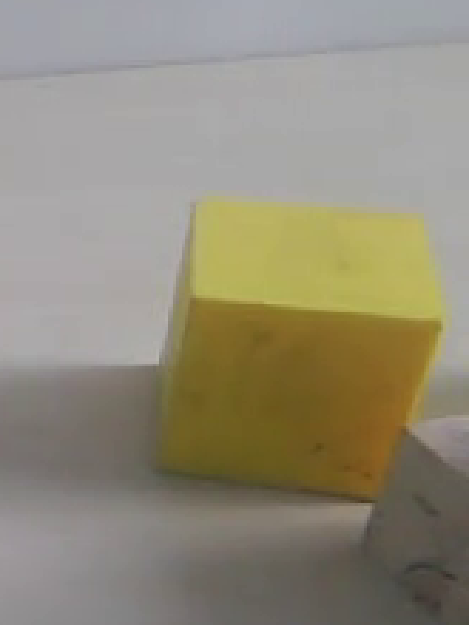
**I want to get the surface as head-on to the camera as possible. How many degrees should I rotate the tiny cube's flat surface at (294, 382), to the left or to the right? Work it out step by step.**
Normal (right, down, forward): [-0.01, 0.52, -0.85]
Result: Turn it 1° left.

